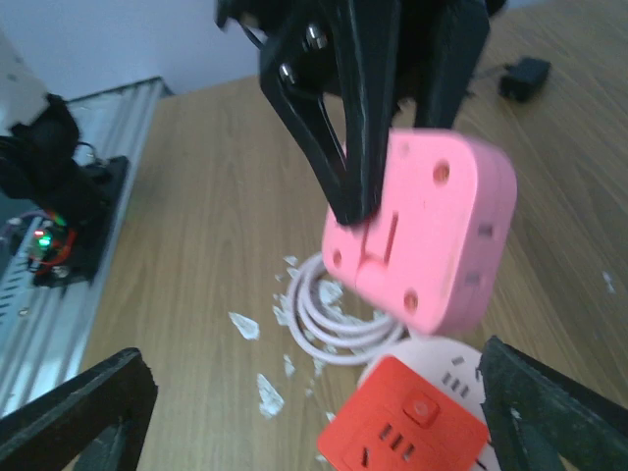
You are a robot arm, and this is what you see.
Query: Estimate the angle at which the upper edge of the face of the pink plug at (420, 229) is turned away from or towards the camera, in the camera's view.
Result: away by 3 deg
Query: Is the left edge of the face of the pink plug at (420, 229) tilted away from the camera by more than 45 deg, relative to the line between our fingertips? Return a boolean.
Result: true
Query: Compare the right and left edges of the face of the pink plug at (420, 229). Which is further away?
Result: left
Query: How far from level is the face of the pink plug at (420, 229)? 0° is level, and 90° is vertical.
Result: 54 deg
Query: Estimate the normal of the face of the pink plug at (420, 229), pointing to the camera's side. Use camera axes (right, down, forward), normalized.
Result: x=-0.85, y=-0.03, z=-0.53
